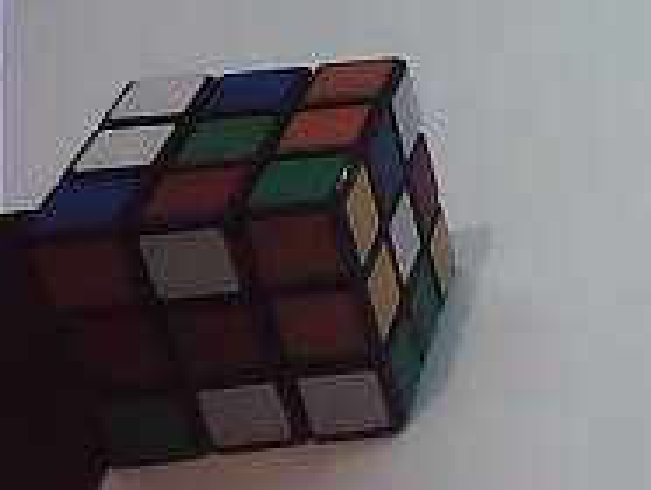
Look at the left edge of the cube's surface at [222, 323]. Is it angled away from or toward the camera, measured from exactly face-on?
Away
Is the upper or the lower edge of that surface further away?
Lower
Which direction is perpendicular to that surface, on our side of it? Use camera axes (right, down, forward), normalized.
[-0.20, 0.59, -0.78]
